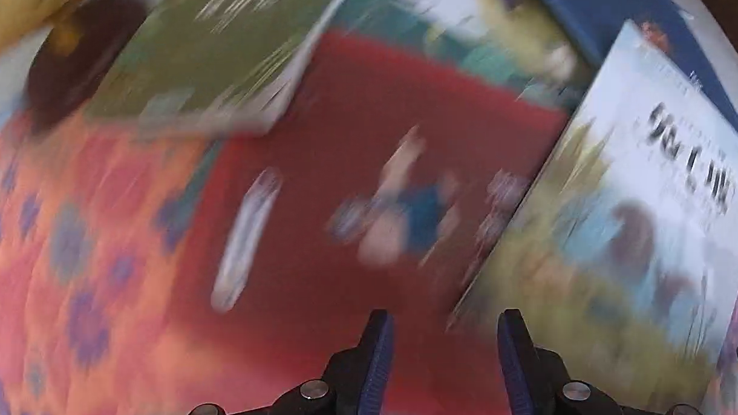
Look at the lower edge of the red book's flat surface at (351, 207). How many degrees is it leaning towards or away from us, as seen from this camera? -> 11° towards
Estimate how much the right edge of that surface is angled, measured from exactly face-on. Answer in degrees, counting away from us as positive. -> -2
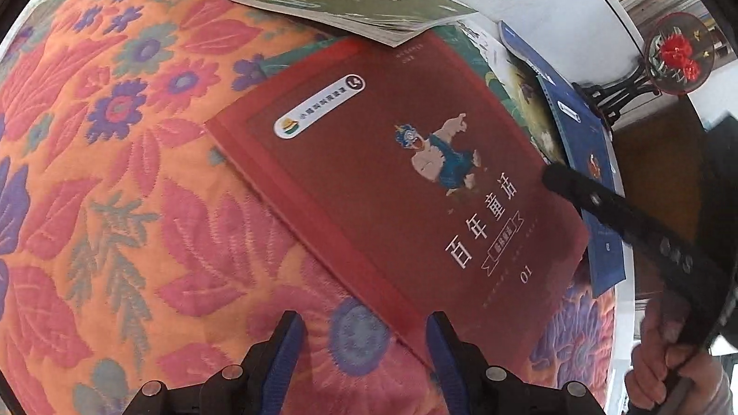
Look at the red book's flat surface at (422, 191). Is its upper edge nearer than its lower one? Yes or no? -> no
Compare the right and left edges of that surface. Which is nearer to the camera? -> left
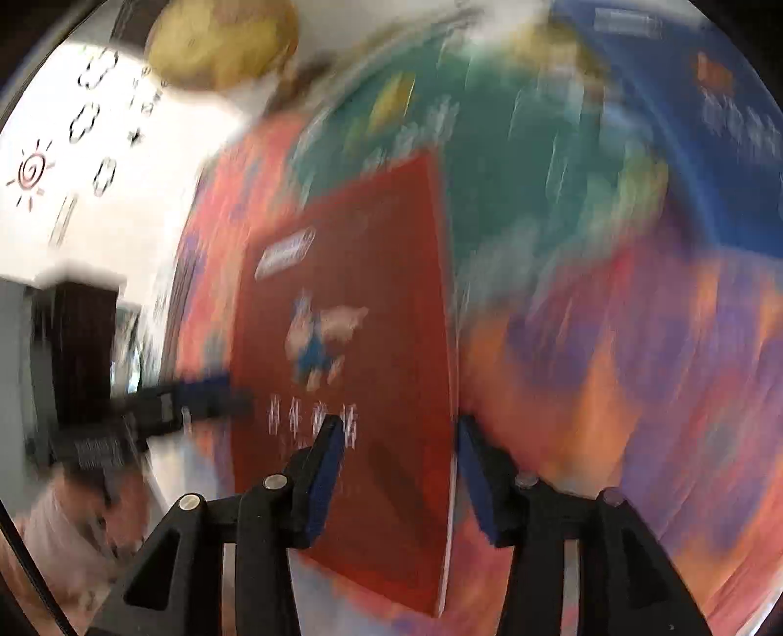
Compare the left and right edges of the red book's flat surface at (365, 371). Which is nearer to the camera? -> right
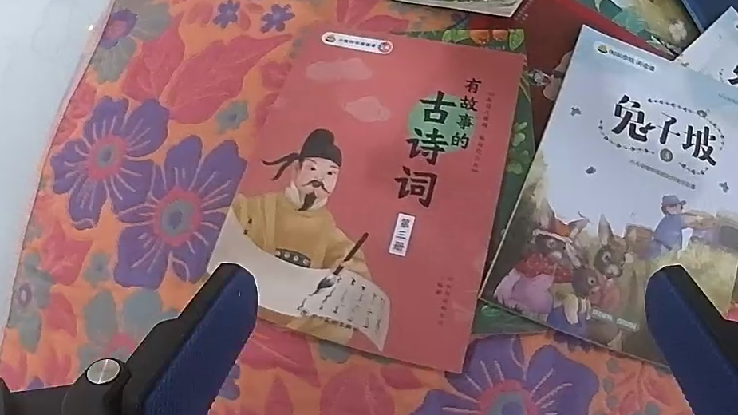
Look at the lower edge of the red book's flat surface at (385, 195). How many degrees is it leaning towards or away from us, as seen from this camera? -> 21° towards
